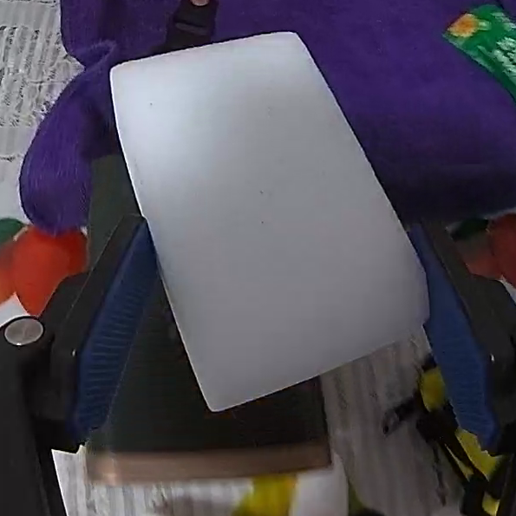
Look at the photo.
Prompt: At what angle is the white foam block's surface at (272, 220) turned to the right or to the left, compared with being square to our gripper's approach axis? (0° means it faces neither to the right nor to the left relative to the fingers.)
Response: Right by 7 degrees.

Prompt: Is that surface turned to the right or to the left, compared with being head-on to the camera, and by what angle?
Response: Right by 5 degrees.

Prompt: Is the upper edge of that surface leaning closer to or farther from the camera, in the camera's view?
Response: Farther.

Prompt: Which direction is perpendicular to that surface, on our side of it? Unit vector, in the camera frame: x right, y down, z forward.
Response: [0.06, -0.19, -0.98]

